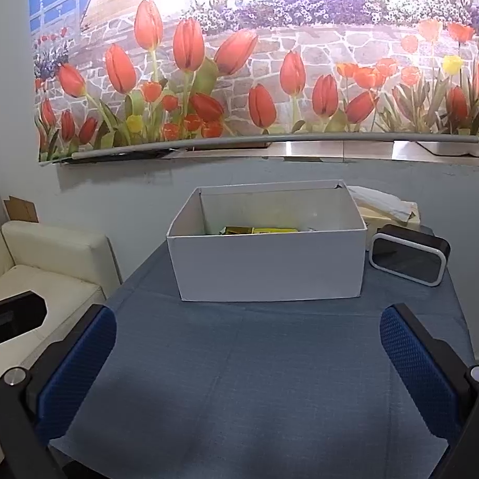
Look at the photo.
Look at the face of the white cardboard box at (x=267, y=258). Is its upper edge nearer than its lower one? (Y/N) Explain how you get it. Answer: Normal (right, down, forward): [-0.11, 0.50, -0.86]
Result: Y
